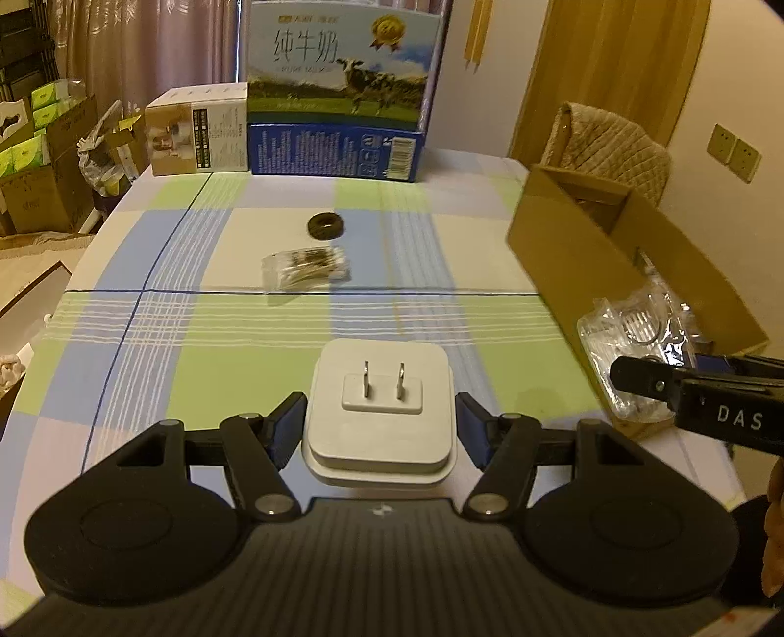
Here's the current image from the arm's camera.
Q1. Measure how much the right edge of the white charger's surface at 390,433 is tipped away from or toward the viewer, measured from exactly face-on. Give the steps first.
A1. Normal (right, down, forward): x=0.06, y=-0.72, z=-0.69
Result: away by 4 degrees

